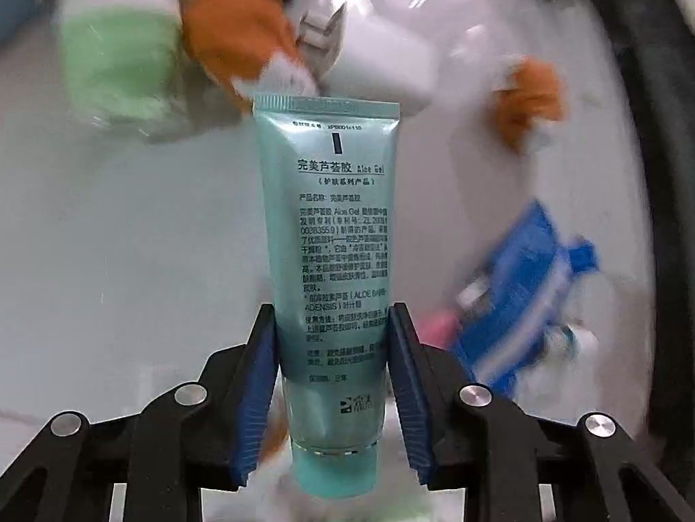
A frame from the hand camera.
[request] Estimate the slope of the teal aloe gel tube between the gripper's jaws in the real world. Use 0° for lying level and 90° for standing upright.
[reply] 21 degrees
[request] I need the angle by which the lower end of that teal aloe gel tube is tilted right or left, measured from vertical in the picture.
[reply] 1 degree right
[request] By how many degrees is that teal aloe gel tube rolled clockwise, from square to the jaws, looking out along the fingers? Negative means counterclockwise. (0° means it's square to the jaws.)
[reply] -1
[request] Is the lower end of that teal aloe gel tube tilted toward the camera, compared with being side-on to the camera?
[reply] No
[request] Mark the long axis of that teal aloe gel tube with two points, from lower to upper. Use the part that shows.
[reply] [336, 497] and [328, 92]
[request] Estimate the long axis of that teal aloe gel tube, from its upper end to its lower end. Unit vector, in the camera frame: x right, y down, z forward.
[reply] x=0.01, y=0.96, z=0.29
